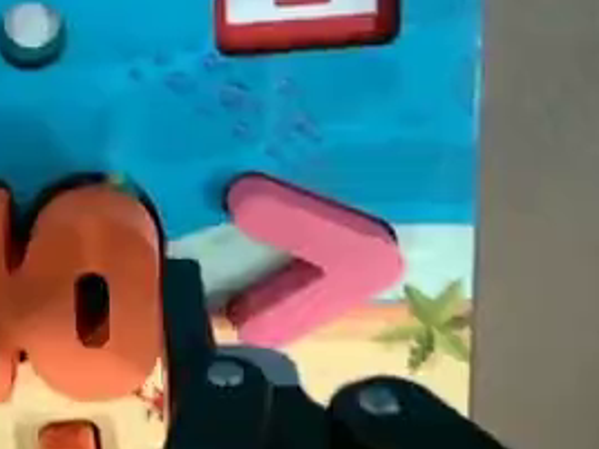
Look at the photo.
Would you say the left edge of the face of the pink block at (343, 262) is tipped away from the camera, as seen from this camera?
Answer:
no
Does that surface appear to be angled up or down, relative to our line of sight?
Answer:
down
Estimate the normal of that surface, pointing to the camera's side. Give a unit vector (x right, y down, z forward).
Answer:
(0.19, 0.53, -0.83)
